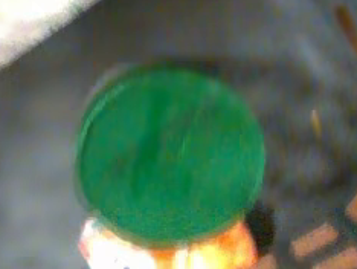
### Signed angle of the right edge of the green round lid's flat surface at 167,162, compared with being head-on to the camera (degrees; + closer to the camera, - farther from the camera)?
-3

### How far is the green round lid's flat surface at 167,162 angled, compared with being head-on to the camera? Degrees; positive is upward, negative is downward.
-17

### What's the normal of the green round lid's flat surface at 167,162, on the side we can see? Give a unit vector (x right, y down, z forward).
[0.07, 0.23, -0.97]

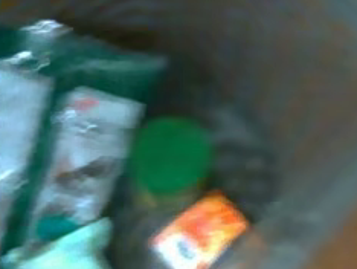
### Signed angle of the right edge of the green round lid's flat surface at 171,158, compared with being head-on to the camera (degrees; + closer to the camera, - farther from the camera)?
4

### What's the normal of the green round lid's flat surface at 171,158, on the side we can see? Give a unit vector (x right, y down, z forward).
[-0.05, -0.35, -0.94]

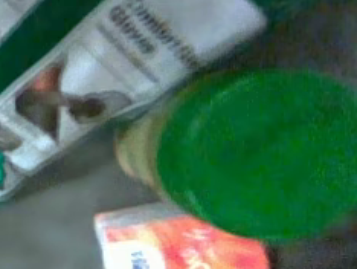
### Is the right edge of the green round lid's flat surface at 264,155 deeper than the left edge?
Yes

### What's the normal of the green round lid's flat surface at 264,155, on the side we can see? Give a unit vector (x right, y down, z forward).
[0.31, 0.12, -0.94]

